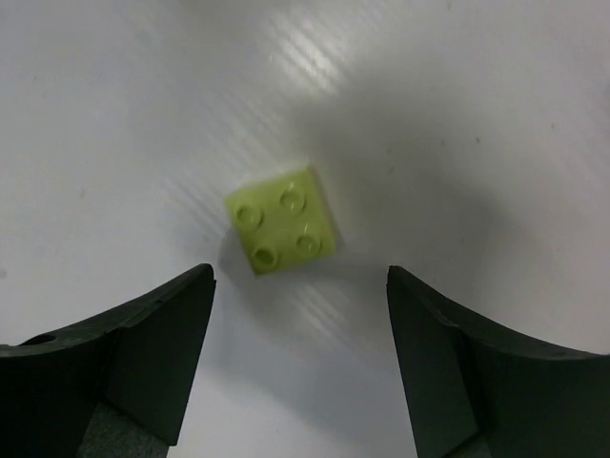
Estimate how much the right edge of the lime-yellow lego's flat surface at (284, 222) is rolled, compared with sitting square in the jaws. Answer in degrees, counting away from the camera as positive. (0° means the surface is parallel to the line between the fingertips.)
-4
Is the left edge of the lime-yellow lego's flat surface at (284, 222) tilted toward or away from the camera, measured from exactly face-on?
Away
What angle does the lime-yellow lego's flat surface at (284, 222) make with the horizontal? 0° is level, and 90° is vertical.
1 deg
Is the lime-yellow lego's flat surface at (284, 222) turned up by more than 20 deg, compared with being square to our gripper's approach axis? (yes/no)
Yes
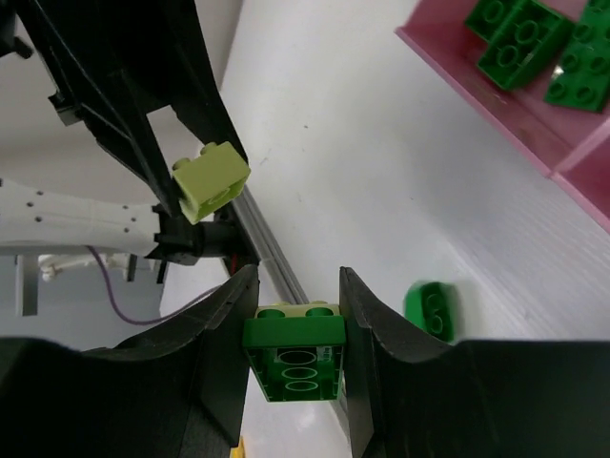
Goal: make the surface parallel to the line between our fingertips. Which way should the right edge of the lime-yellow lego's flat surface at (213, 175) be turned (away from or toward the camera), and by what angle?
Turn it 20 deg toward the camera
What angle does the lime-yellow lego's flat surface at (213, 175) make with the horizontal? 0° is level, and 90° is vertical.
76 deg
